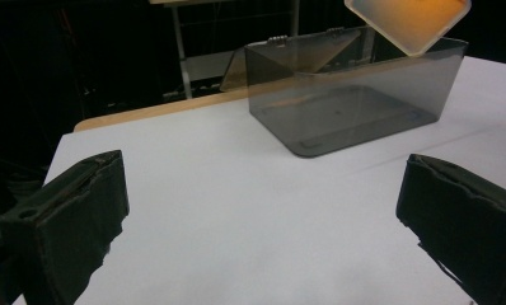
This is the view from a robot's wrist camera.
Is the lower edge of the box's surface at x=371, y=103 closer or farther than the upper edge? Farther
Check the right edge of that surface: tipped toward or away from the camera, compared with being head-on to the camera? Away
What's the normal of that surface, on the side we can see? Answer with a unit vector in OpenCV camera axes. x=0.39, y=0.50, z=-0.77
